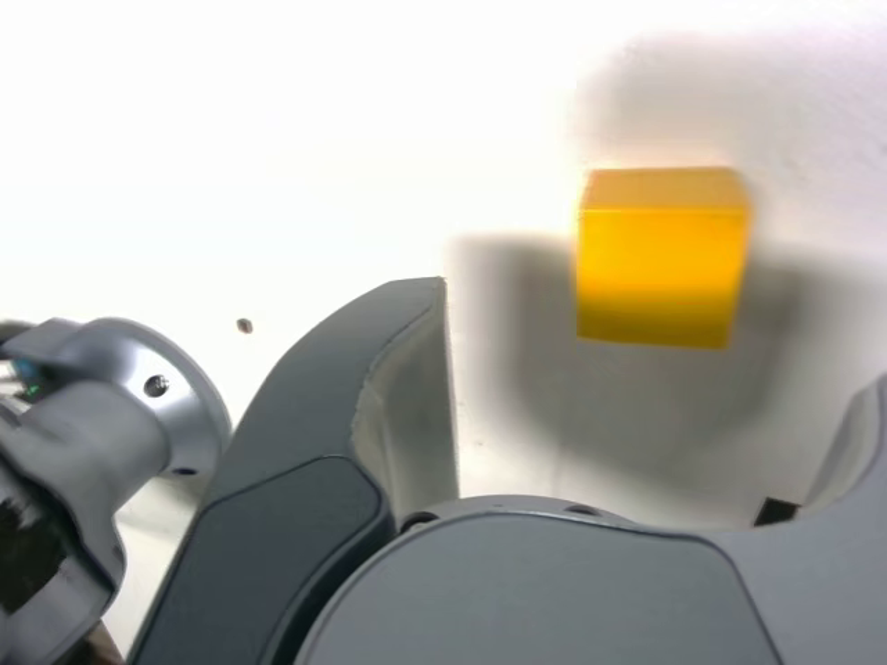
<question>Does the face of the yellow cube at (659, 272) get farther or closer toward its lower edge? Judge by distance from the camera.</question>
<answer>Farther</answer>
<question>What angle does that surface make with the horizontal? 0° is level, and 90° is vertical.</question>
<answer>1 degree</answer>
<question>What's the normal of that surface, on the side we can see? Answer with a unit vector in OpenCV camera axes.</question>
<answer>[-0.32, 0.51, -0.80]</answer>
